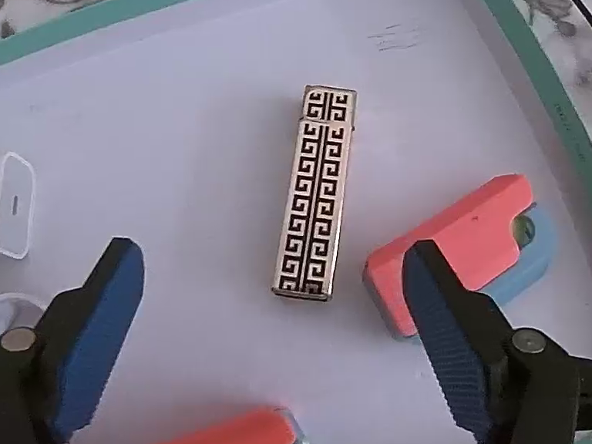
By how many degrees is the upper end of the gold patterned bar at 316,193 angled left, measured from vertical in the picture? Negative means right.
-6
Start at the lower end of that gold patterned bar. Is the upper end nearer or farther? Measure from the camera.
farther
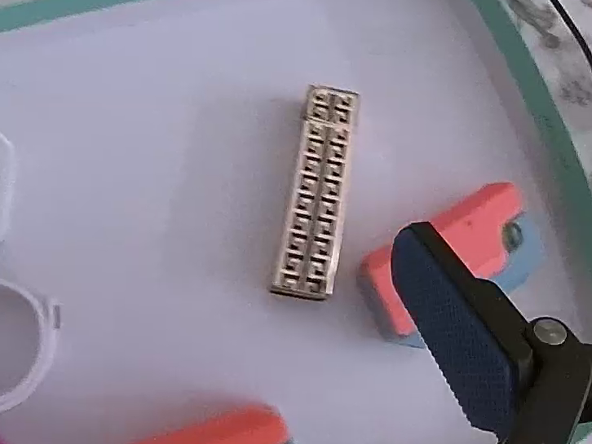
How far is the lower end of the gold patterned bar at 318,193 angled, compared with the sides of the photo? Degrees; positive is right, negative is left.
-8
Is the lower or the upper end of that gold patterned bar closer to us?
the lower end
